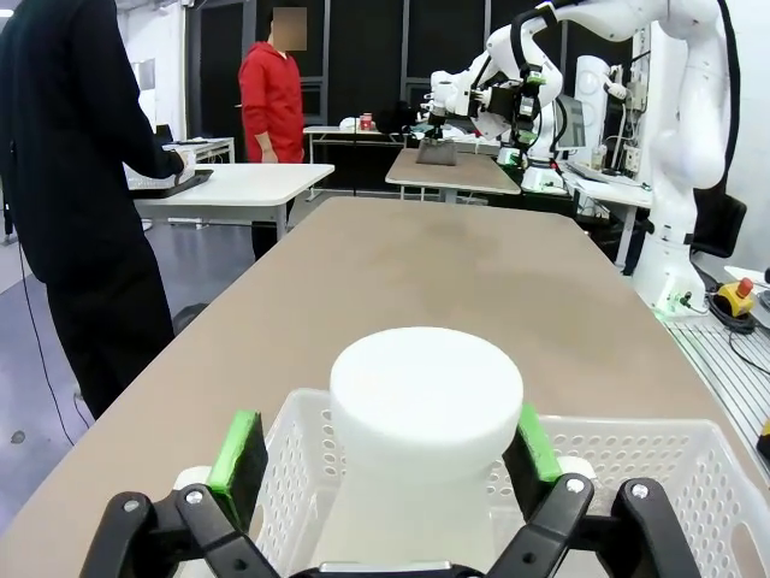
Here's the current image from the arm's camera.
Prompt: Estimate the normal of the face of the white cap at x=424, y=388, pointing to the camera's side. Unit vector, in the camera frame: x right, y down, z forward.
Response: (0.01, -0.90, -0.44)

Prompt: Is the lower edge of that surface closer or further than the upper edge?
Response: closer

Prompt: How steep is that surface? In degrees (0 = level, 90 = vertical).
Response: 3 deg

